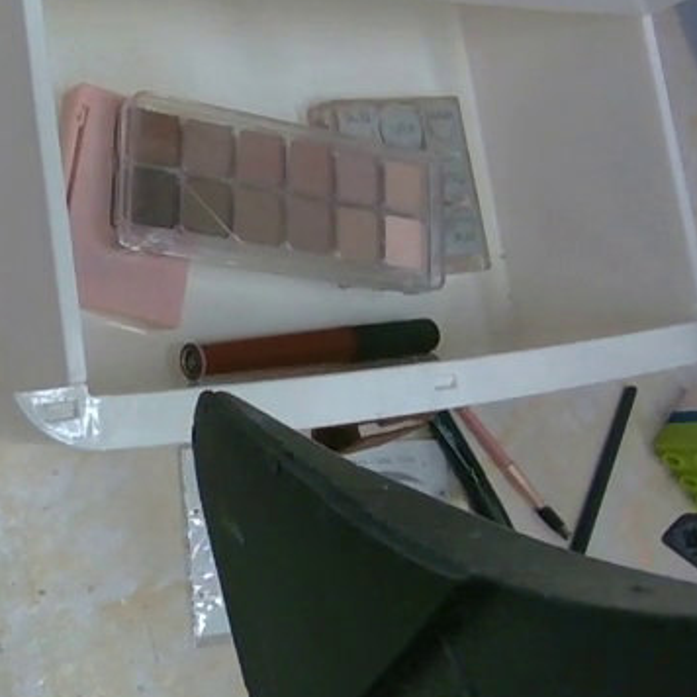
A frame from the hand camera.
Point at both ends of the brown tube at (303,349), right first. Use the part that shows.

(438,335) and (180,362)

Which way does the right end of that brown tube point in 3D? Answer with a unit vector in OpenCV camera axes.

[0.76, -0.09, 0.65]

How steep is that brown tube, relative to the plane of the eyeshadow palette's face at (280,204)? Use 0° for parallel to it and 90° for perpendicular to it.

2 degrees.

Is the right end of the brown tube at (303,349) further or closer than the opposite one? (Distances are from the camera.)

Further.

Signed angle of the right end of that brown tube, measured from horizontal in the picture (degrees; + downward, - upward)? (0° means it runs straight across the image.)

-6

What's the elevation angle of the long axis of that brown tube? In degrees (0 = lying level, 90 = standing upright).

3 degrees.

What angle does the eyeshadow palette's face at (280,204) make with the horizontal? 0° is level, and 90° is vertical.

3 degrees.

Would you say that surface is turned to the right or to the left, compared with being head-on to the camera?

To the right.

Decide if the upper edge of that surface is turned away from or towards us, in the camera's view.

Away from us.

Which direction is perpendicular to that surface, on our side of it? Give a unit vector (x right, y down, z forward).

[0.67, -0.08, -0.74]

